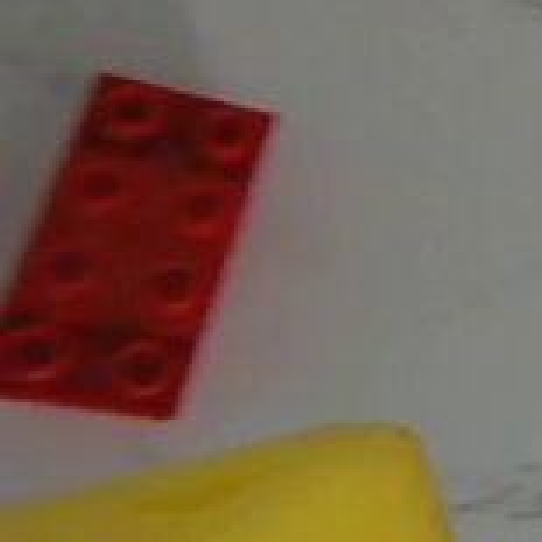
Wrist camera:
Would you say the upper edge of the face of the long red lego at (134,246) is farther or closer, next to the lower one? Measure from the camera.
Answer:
farther
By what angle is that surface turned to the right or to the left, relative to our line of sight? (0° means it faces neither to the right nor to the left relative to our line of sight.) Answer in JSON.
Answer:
{"direction": "right", "degrees": 2}
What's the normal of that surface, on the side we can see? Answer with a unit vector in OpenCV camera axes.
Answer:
(0.09, -0.23, -0.97)
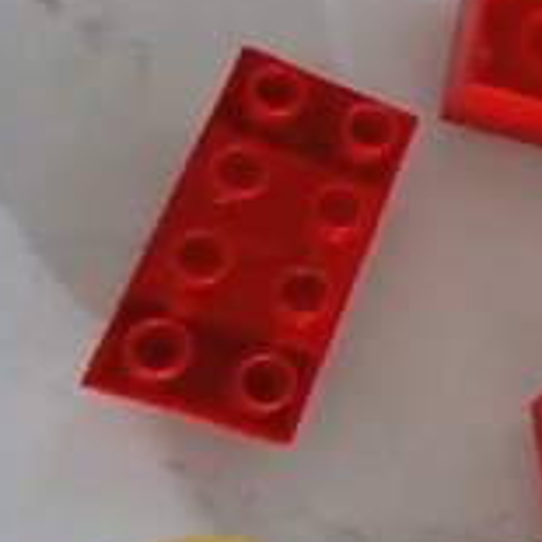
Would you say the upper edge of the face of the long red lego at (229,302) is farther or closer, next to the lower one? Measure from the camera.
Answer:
farther
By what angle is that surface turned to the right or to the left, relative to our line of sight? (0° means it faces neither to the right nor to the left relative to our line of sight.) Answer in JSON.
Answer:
{"direction": "right", "degrees": 10}
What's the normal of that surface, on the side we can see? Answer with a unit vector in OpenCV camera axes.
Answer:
(0.19, -0.19, -0.96)
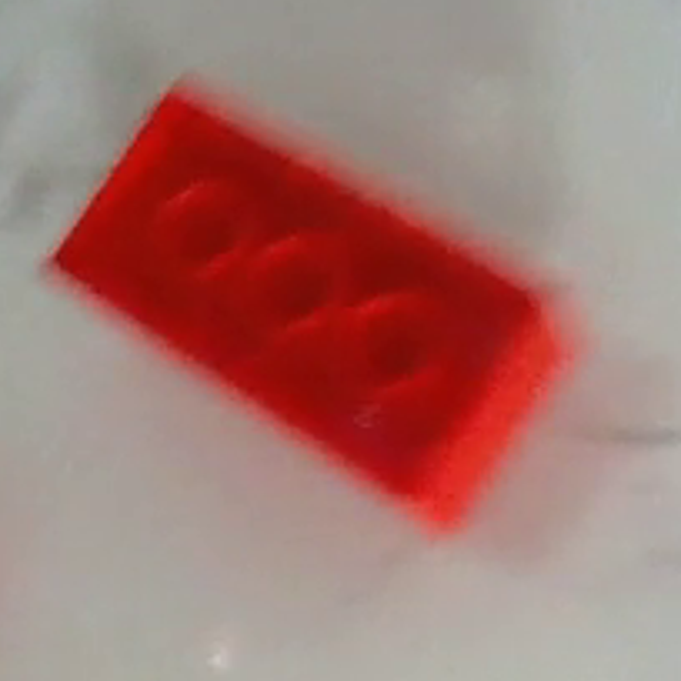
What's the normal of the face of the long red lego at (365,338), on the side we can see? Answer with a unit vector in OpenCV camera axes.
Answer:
(-0.34, -0.32, -0.88)
